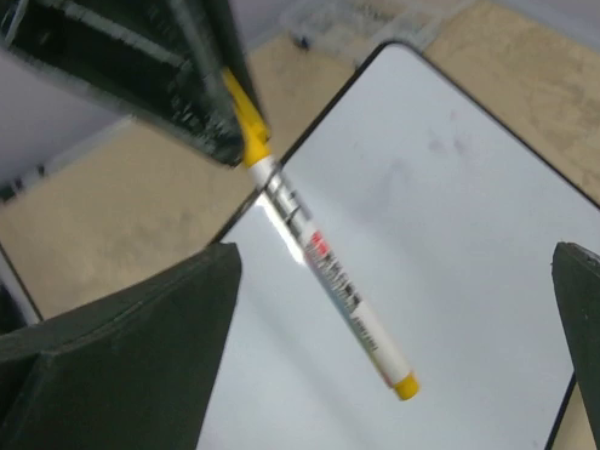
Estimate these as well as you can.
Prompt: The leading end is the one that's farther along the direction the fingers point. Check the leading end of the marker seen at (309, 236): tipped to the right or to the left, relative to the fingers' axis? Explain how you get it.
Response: Ends: upper (214, 75); lower (407, 400)
Axis, lower to upper (right, down, forward): [-0.51, -0.86, 0.02]
Fingers: [0.12, -0.80, 0.59]
Result: Left.

